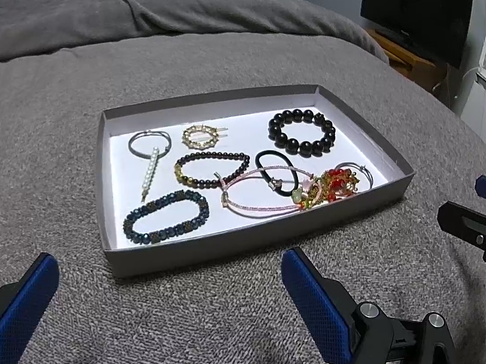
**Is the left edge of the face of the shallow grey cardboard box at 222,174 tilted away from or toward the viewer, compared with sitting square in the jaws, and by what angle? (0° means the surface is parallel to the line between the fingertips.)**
away by 4 degrees

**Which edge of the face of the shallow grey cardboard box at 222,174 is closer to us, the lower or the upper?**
lower

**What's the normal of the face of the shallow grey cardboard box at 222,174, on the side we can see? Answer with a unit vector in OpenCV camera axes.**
x=0.11, y=-0.72, z=-0.69

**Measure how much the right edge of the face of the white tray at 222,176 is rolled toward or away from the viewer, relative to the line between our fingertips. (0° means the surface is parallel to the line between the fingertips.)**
toward by 4 degrees

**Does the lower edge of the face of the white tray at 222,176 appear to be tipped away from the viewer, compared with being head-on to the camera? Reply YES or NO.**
NO

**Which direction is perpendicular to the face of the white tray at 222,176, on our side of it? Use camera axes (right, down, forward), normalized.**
x=0.11, y=-0.72, z=-0.68

